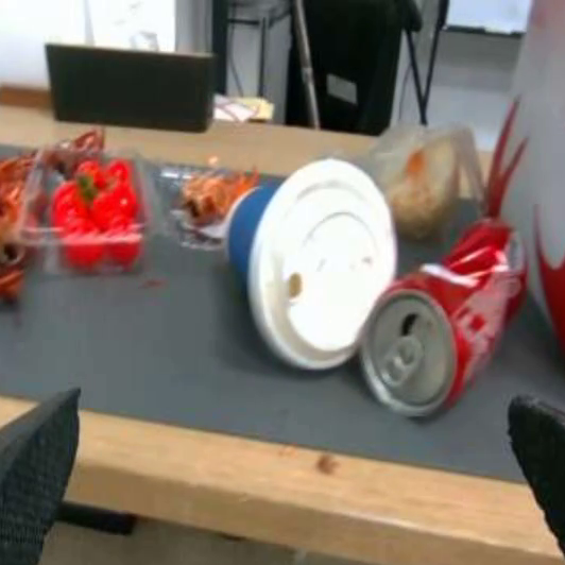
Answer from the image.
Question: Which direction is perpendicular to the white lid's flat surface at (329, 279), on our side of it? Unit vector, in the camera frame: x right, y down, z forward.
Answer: (0.37, 0.13, -0.92)

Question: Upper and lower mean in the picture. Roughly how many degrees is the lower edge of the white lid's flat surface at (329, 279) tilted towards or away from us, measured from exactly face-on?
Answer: Away from us by 8 deg.

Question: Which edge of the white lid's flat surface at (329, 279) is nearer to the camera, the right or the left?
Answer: The left edge.

